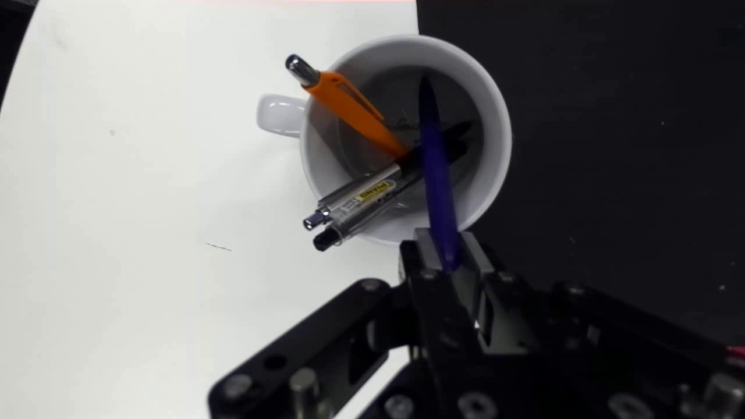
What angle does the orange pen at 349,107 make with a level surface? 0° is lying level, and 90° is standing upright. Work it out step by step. Ends: right 405,154; left 289,55
Axis, left to right (right, down, forward): (0.53, 0.29, 0.80)
Up: (-0.14, 0.21, -0.97)
Result: 52°
